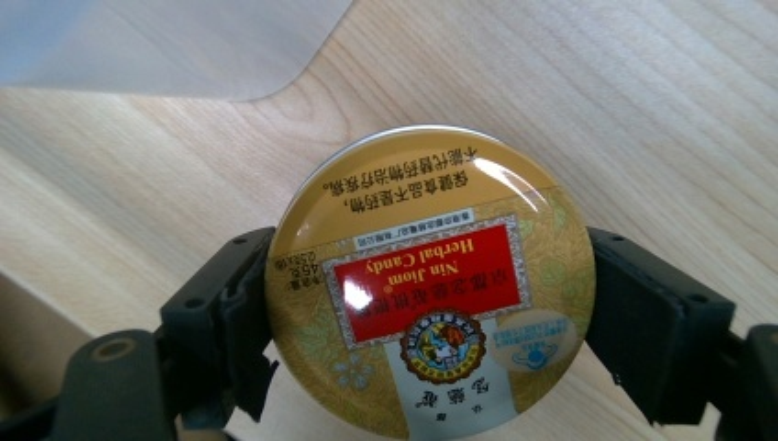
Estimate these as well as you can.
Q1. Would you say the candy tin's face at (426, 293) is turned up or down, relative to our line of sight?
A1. Down

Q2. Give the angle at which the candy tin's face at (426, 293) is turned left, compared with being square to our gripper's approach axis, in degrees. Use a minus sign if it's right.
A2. 0

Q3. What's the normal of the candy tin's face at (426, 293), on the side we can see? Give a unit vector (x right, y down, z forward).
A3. (0.01, 0.14, -0.99)

